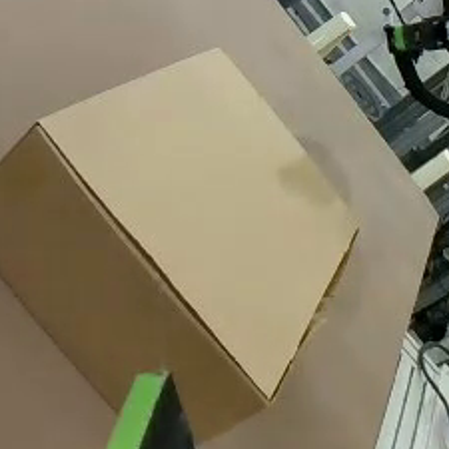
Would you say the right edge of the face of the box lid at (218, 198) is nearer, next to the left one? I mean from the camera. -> no
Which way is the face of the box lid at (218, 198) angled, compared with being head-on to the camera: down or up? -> up
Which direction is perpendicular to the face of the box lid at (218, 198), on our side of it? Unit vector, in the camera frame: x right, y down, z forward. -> (0.68, -0.52, -0.52)
